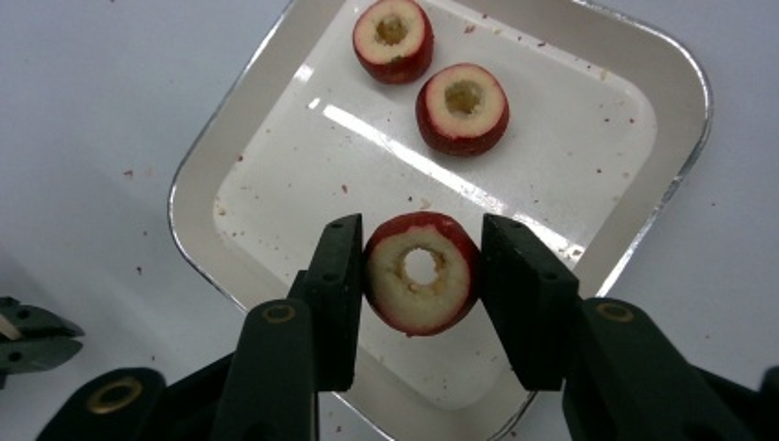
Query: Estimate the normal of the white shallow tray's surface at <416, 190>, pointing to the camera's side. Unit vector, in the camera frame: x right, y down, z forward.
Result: (-0.25, -0.16, -0.96)
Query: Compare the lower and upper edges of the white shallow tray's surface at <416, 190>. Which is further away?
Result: the upper edge
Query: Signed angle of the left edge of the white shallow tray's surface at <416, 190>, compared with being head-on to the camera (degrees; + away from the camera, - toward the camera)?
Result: 11
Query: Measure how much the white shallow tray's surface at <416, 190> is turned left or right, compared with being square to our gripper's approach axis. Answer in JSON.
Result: {"direction": "left", "degrees": 17}
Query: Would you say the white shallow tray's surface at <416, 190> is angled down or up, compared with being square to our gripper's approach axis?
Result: up
